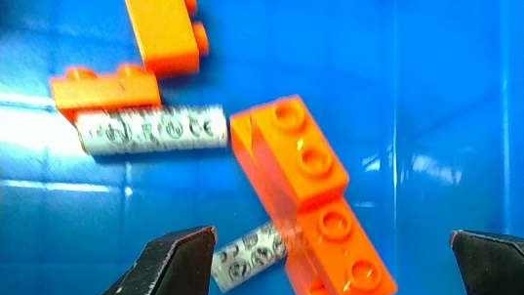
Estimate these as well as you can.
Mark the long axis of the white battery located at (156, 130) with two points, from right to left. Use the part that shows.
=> (227, 124) and (77, 136)
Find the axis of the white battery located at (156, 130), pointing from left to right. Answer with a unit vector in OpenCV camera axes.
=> x=0.97, y=-0.10, z=0.23
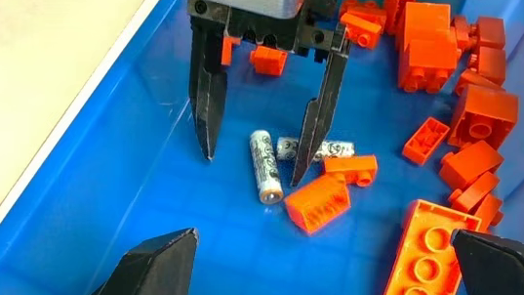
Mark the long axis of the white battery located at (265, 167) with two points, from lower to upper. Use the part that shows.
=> (273, 203) and (257, 130)
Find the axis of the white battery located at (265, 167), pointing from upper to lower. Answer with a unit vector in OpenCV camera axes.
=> x=0.16, y=0.73, z=-0.67
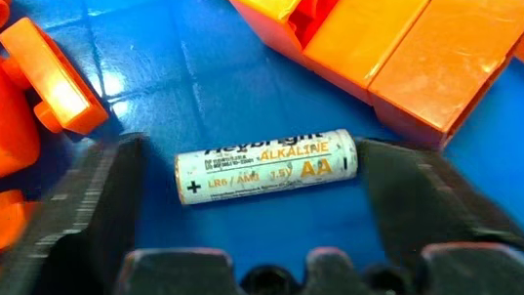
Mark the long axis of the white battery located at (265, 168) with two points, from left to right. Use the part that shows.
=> (176, 181) and (357, 153)
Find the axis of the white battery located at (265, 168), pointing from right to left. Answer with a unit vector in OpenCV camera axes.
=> x=-0.99, y=0.15, z=-0.07
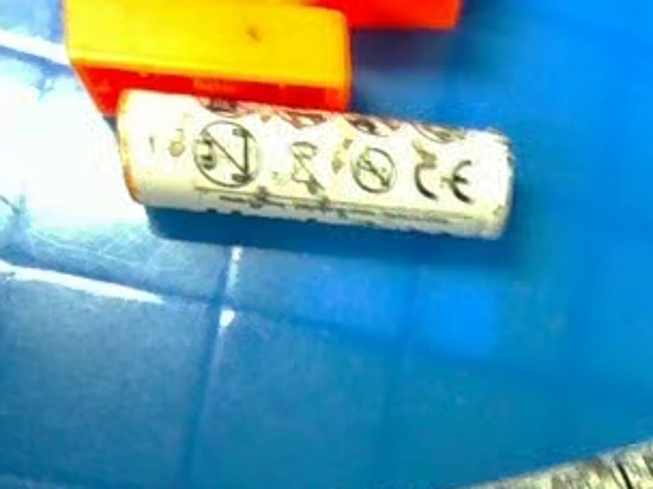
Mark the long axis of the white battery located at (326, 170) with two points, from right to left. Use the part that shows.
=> (511, 192) and (119, 145)
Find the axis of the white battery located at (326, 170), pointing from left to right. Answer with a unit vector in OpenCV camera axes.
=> x=1.00, y=0.06, z=0.03
